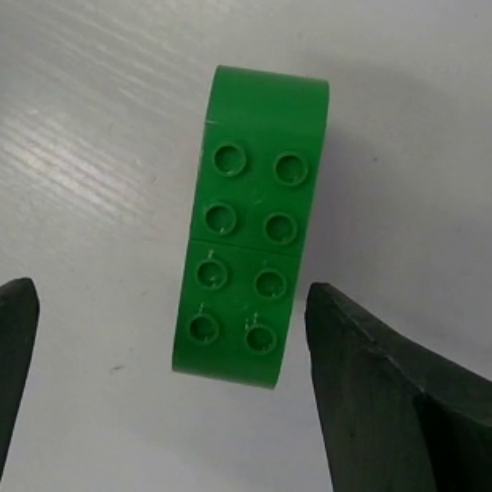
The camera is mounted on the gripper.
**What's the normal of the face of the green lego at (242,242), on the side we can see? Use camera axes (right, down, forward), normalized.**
x=-0.01, y=0.27, z=-0.96

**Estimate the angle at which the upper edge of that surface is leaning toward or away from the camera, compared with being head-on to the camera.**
15° toward

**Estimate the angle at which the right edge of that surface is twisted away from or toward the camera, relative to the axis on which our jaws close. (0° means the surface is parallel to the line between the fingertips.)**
5° toward

